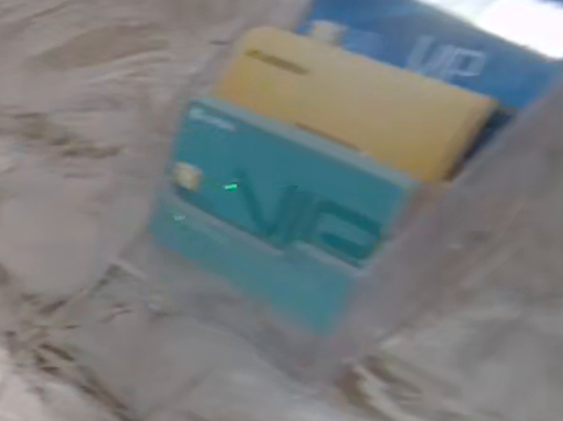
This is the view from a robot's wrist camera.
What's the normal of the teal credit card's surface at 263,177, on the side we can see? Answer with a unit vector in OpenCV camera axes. x=-0.43, y=-0.05, z=-0.90
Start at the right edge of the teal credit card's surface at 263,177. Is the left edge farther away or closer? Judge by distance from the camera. farther away
